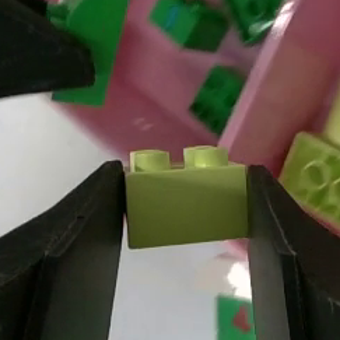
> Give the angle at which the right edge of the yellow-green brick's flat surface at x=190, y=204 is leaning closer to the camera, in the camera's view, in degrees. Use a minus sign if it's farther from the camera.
-6
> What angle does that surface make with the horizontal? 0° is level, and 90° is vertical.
44 degrees
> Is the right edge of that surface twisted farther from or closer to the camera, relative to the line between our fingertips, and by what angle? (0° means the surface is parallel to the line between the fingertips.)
8 degrees farther from the camera
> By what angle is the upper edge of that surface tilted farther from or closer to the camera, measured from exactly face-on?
6 degrees closer to the camera
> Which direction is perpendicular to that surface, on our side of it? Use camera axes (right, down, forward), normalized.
x=0.07, y=0.05, z=-1.00
